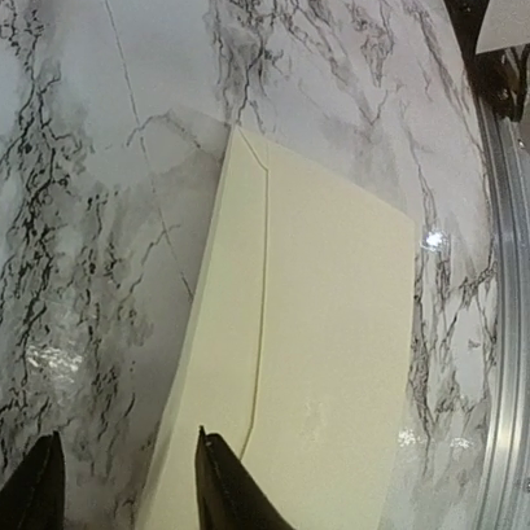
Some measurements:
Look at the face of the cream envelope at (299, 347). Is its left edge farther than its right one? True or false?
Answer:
false
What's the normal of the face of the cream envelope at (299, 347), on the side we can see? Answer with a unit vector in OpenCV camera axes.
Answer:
(0.56, -0.20, -0.81)
